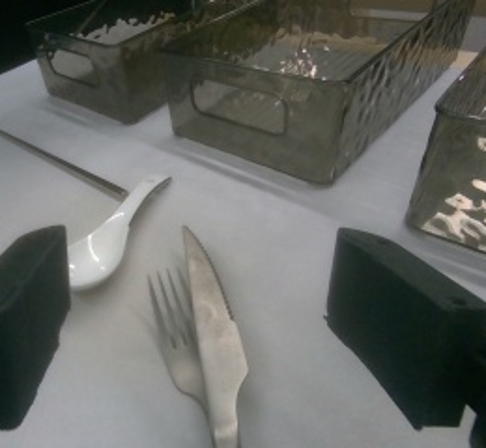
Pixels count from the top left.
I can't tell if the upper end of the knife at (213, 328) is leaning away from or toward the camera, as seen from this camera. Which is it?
Away from the camera
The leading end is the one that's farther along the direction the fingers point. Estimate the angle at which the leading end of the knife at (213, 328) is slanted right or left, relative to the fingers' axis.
4° left
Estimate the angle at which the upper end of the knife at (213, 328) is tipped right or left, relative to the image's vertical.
11° left
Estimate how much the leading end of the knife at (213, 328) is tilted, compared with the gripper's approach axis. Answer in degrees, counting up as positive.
24
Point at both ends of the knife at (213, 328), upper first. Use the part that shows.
(193, 225) and (235, 447)
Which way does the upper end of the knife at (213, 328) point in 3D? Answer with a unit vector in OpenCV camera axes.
x=-0.21, y=-0.66, z=0.72
